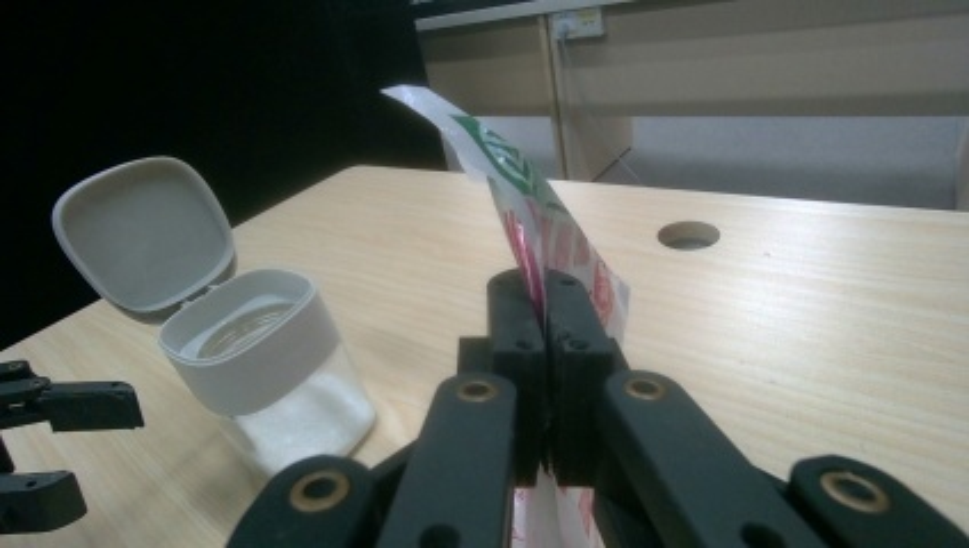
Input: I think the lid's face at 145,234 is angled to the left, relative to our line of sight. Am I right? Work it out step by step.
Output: Normal (right, down, forward): x=0.82, y=0.17, z=-0.55
Result: No.
